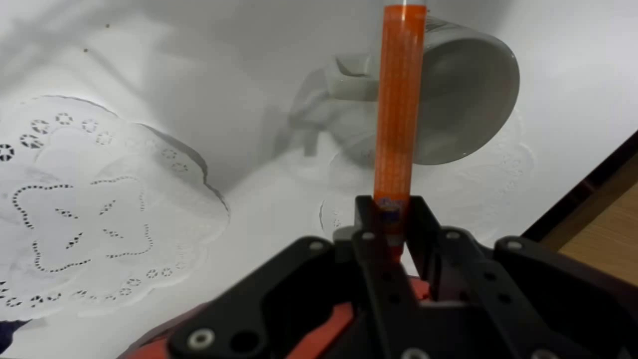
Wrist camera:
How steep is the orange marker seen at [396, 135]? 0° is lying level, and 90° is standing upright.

21 degrees.

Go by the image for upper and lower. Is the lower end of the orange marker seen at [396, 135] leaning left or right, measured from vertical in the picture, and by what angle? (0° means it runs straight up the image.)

3 degrees left.

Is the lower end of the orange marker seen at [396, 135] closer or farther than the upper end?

Farther.

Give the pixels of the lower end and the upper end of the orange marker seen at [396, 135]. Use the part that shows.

[390, 259] and [402, 0]

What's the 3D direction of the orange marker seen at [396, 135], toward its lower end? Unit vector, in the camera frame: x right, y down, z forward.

(0.02, 0.95, 0.30)

